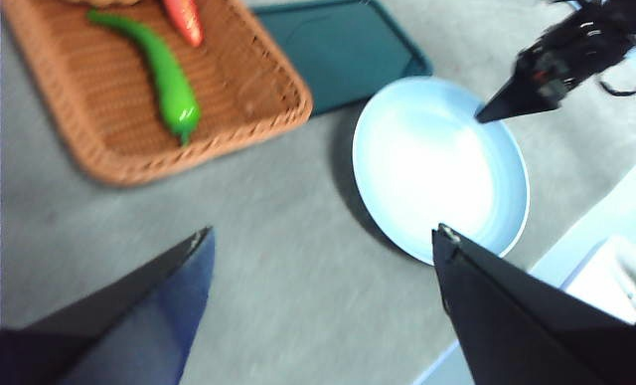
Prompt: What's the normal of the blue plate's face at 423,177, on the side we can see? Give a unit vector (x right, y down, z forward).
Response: x=0.36, y=-0.46, z=-0.81

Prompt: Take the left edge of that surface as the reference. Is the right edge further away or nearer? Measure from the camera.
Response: further away

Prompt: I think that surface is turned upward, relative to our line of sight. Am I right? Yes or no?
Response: yes

